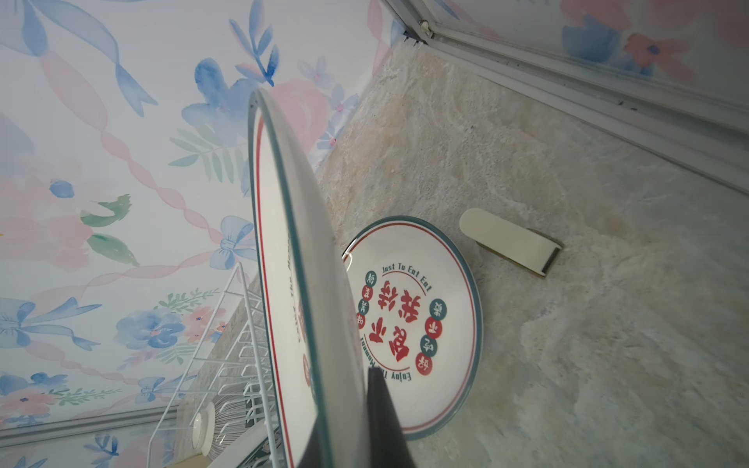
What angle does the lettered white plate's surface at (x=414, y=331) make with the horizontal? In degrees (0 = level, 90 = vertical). 1°.
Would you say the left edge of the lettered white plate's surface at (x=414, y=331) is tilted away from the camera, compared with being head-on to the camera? Yes.
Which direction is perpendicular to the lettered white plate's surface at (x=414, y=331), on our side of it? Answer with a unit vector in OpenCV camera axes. [-0.70, -0.23, -0.68]
